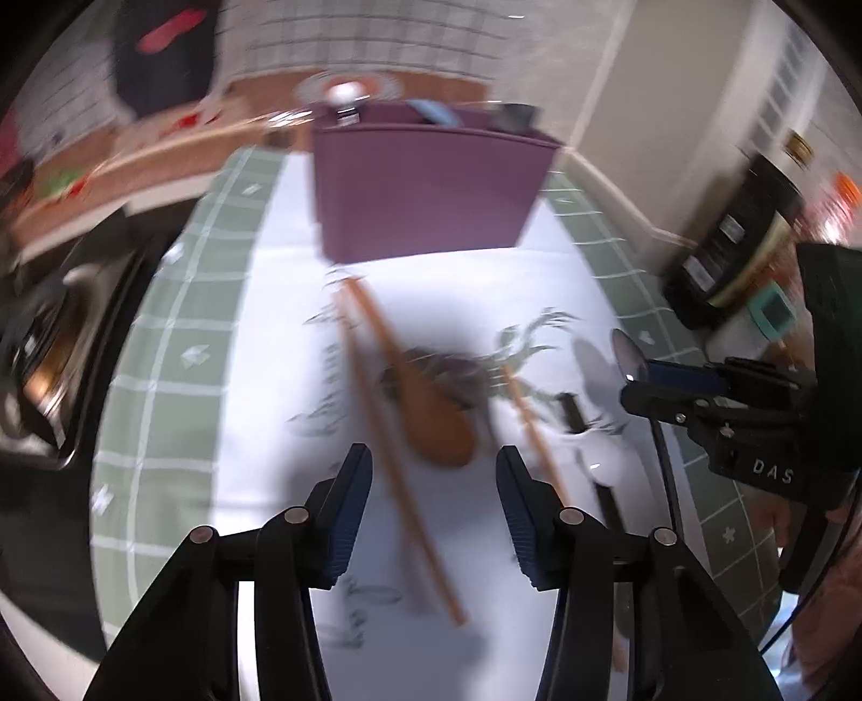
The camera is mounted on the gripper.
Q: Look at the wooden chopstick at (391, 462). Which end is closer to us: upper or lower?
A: Lower.
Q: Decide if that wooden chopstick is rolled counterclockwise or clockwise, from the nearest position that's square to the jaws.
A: Counterclockwise.
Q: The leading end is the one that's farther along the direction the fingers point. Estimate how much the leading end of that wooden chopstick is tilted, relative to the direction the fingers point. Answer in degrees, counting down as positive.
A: -45
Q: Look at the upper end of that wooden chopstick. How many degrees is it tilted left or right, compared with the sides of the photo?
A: 20° left.
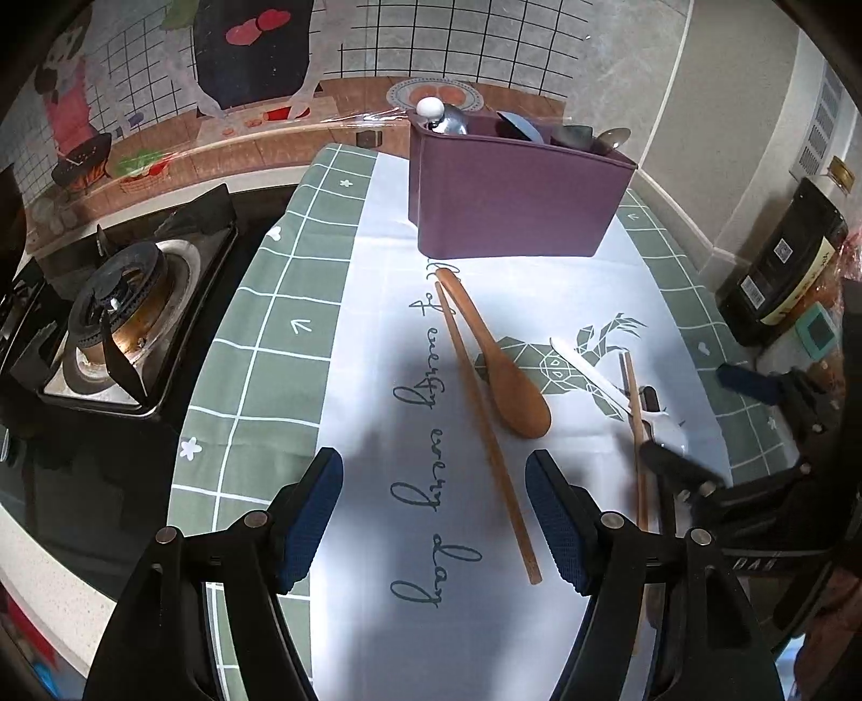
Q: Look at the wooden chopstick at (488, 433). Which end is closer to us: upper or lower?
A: Lower.
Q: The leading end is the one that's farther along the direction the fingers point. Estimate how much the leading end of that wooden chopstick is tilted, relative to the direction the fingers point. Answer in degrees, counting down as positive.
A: -42
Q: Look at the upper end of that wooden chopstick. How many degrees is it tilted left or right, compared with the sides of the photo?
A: 18° left.
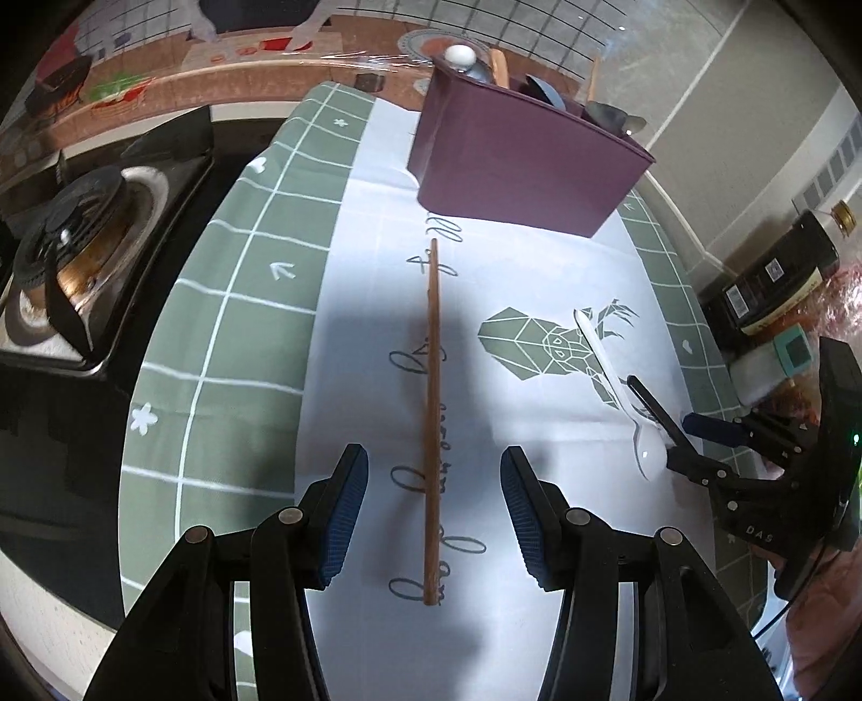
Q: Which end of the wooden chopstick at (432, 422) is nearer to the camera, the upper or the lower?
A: Lower.
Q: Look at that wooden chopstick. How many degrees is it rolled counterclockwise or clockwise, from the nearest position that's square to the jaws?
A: 1° clockwise.
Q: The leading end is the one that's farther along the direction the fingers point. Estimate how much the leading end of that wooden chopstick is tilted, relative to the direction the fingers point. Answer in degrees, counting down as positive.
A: -47
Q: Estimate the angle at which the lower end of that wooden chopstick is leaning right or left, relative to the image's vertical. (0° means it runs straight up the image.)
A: 0°.
